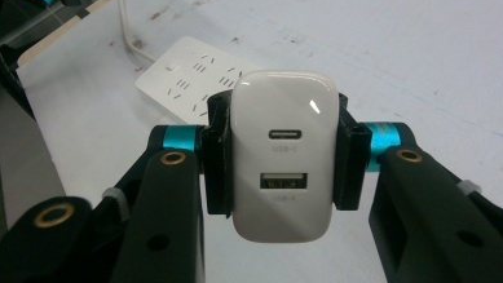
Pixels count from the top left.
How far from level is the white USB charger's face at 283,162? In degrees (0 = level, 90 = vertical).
44 degrees
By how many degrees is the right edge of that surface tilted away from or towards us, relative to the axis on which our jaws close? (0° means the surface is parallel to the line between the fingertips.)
towards us by 2 degrees
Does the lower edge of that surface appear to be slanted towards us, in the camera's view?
nope
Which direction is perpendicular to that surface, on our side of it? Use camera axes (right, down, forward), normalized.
(-0.03, 0.20, -0.98)
